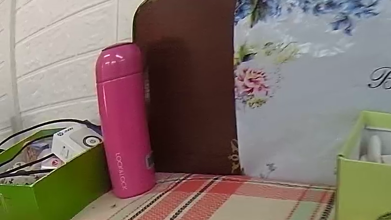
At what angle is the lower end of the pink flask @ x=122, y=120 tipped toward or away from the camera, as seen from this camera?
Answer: 7° away from the camera
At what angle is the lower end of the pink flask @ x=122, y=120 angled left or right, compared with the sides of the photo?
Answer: 4° right
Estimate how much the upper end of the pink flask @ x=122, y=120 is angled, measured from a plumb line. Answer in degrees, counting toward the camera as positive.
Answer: -5
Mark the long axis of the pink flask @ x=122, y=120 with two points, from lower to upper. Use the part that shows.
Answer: x=132, y=197 and x=121, y=43
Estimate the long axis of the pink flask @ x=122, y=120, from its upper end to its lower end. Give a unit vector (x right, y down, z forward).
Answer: x=0.07, y=0.99, z=0.12
